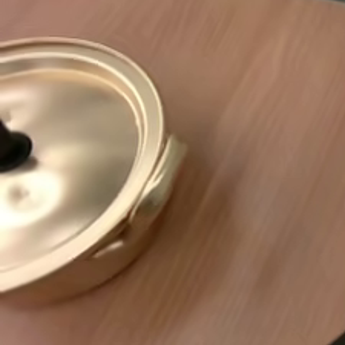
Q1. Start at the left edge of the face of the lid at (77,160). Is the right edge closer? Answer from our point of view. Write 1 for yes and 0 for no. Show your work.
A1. Normal (right, down, forward): (-0.28, -0.54, -0.79)
Result: 1

